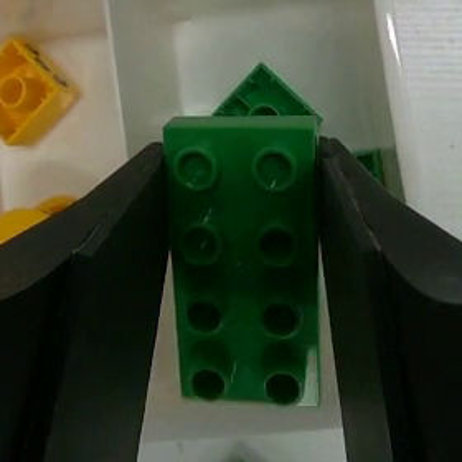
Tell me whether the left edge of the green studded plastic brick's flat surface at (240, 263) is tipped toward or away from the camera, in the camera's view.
Away
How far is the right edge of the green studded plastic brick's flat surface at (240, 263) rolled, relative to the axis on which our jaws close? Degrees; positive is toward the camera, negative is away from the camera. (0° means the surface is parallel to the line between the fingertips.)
6
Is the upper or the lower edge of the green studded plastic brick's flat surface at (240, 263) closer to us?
Upper
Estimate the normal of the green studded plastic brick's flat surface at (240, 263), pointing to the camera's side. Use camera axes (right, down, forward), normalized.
x=-0.16, y=0.33, z=-0.93
